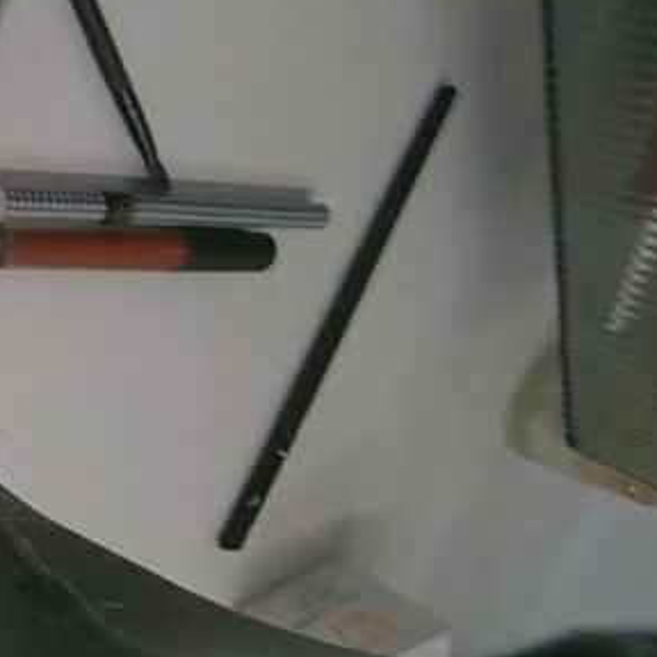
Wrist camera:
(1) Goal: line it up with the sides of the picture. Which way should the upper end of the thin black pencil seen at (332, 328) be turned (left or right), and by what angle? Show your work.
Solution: Ends: upper (448, 83); lower (228, 550)
Result: Turn it left by 25 deg
